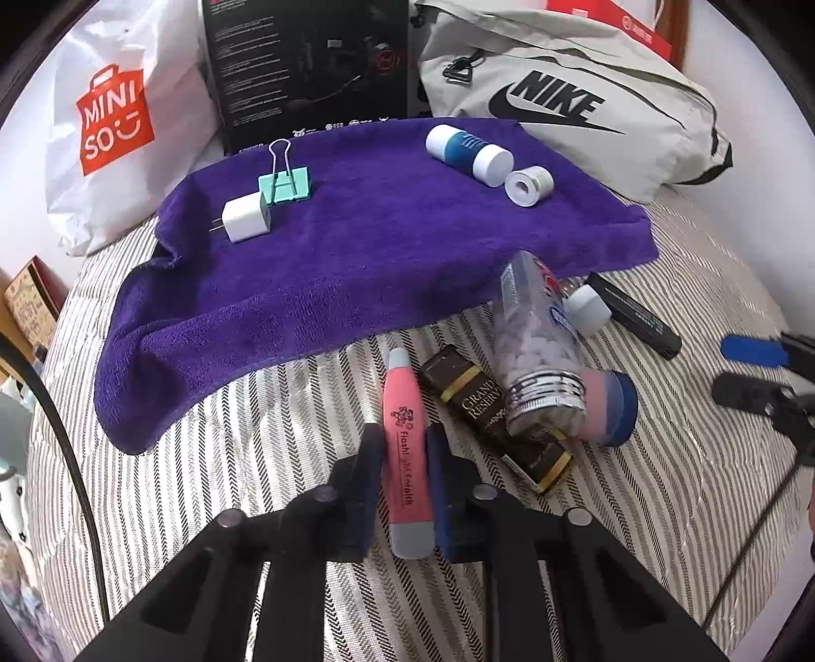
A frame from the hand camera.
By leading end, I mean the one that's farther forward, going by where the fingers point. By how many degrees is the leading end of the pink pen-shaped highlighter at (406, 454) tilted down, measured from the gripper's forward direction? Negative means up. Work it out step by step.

Ends: upper (397, 348); lower (415, 560)
Axis, lower to upper (right, down, forward): x=-0.08, y=-0.83, z=0.55
Fingers: x=-0.03, y=-0.20, z=0.98
Result: -45

